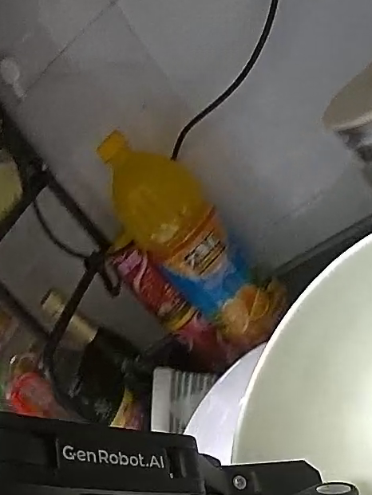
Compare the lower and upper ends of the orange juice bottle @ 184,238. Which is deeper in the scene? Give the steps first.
Ends: upper 111,132; lower 266,339
Axis, lower to upper (right, down, forward): x=-0.63, y=-0.76, z=-0.16
Result: the lower end
